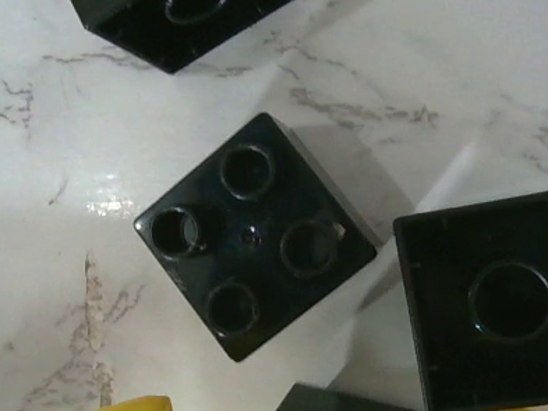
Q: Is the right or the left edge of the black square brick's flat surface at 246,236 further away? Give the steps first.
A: Normal (right, down, forward): (-0.23, -0.02, -0.97)
Result: left
